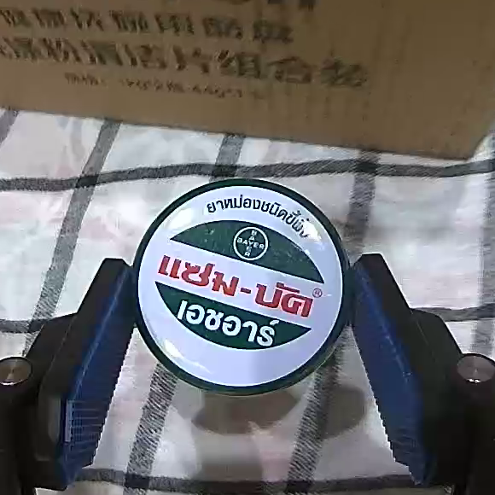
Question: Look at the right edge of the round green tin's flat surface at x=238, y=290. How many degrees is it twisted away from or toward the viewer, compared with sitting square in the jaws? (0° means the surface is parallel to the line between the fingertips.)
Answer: 4° toward the viewer

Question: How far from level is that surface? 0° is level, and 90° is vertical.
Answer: 6°

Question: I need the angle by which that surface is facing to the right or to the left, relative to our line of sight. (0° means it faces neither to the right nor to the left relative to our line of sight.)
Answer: 4° to the left

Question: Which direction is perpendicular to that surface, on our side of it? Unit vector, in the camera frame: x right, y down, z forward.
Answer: (-0.05, -0.19, -0.98)

